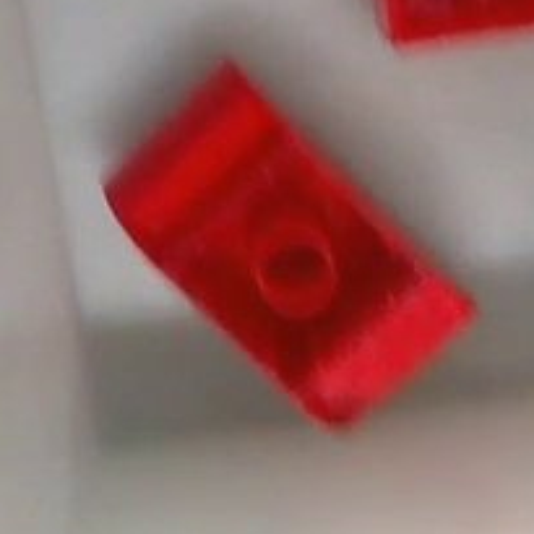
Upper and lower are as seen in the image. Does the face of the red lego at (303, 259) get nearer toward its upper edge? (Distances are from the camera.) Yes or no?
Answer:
yes
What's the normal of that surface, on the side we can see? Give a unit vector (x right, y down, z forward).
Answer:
[-0.04, 0.27, -0.96]
